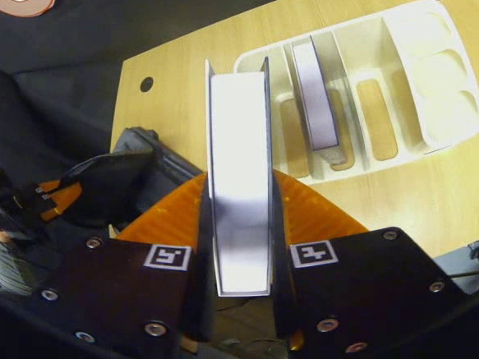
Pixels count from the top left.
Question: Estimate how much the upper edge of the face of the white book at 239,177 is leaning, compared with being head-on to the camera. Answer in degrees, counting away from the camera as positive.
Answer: -5

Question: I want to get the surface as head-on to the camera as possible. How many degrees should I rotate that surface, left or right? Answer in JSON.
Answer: {"turn": "right", "degrees": 2}

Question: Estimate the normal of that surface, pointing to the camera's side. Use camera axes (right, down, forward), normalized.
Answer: x=-0.04, y=0.10, z=-0.99

